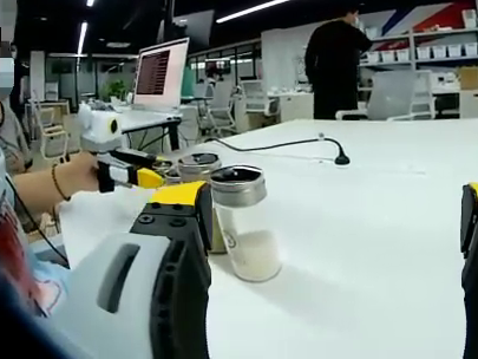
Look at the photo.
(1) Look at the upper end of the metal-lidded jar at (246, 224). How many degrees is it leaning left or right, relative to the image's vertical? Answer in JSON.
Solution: {"direction": "left", "degrees": 14}
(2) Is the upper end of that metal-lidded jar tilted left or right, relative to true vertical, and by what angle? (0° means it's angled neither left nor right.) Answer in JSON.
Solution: {"direction": "none", "degrees": 0}
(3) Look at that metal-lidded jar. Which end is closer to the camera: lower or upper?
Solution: upper
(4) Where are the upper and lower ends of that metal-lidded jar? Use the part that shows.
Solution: (234, 165) and (262, 281)
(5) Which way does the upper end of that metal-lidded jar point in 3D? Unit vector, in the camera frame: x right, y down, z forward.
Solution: (-0.13, -0.93, -0.34)
